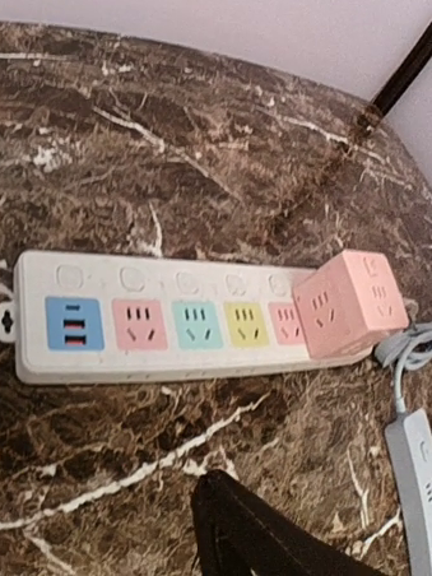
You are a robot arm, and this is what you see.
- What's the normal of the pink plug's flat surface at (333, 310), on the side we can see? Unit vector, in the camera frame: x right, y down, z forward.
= (-0.82, -0.01, -0.58)
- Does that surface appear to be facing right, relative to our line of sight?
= nope
